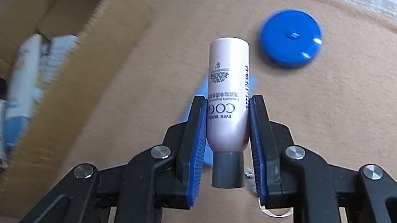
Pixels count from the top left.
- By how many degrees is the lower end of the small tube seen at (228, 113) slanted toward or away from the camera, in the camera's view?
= toward the camera by 9°
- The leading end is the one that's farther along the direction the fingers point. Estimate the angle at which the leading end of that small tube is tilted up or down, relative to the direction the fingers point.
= up by 50°
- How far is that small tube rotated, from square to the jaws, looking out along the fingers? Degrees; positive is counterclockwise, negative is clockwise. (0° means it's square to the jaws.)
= 0
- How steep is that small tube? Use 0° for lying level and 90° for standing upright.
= 5°
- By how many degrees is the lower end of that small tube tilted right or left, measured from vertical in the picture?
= 0°
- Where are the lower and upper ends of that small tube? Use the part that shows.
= (228, 188) and (228, 37)
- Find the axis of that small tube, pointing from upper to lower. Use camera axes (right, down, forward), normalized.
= [-0.04, 0.99, -0.15]
